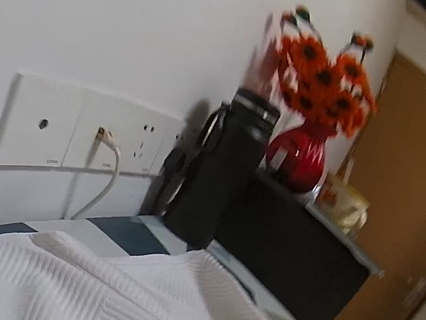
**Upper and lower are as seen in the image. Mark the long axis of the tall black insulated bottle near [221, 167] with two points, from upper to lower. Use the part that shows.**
[260, 96] and [178, 238]

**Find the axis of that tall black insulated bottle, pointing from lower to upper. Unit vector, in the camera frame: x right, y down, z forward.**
x=0.52, y=-0.85, z=-0.08

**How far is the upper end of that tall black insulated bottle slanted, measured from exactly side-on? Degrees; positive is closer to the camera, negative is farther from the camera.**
5

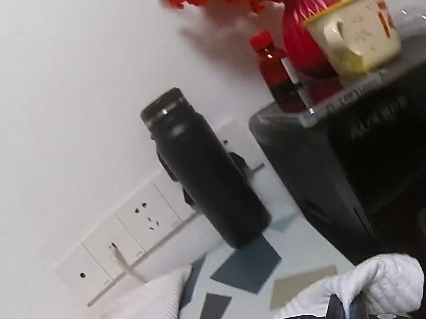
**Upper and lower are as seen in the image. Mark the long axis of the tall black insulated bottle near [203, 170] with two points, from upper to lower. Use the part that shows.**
[155, 100] and [255, 238]

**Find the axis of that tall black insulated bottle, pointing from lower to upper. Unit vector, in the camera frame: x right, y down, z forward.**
x=-0.59, y=-0.80, z=-0.13

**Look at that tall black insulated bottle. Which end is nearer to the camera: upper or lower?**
upper

